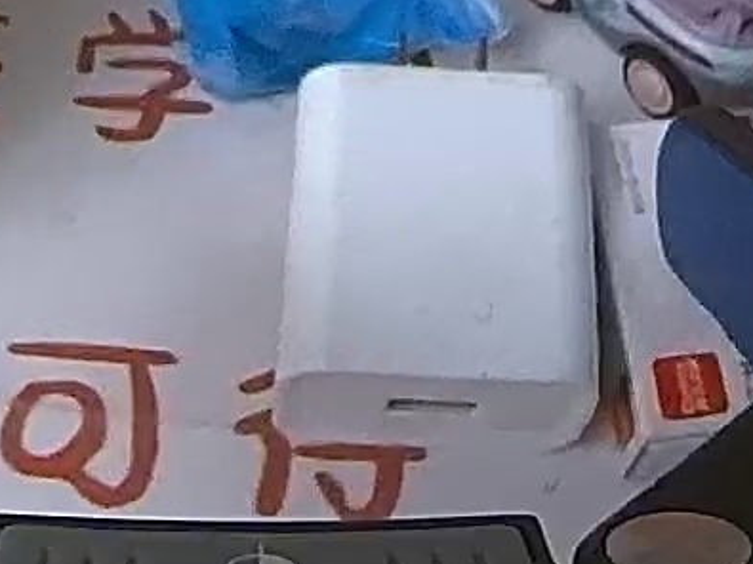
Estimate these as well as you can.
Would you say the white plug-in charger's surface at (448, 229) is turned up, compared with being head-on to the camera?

yep

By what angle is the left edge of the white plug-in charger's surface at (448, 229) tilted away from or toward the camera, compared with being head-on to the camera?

6 degrees toward the camera

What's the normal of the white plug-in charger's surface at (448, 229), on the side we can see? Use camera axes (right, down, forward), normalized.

(0.05, -0.42, -0.91)

